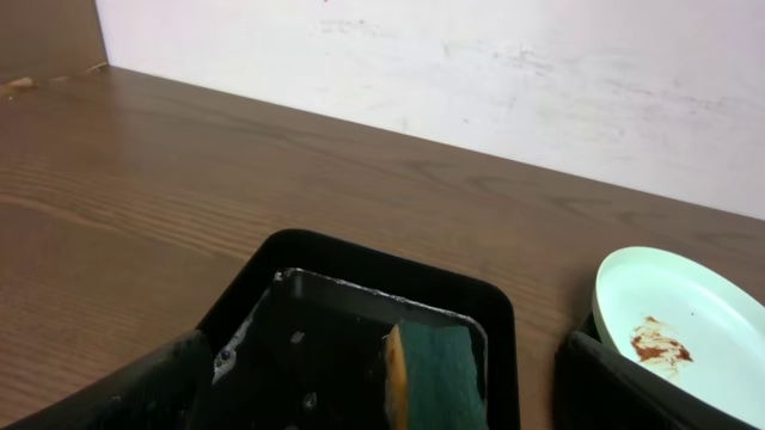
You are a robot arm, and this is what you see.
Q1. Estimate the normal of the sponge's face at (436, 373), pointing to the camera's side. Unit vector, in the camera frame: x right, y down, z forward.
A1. (0.17, -0.80, -0.58)

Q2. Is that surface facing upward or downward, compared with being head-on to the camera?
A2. Upward

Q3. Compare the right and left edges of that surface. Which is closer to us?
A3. The left edge

